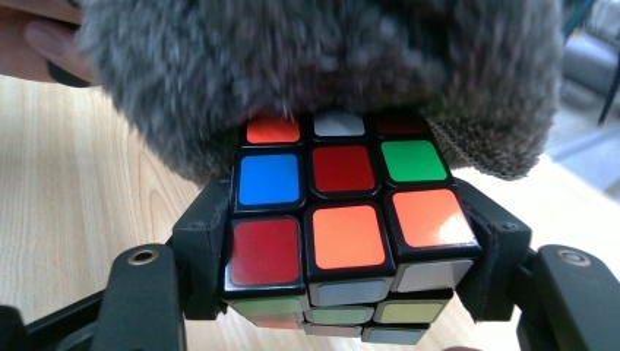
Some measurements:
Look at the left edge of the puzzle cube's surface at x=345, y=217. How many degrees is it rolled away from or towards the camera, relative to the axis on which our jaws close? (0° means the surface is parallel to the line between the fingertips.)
Away by 4°

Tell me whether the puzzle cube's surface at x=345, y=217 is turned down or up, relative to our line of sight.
Up

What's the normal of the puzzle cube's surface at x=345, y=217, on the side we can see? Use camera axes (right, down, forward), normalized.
(-0.06, -0.54, -0.84)

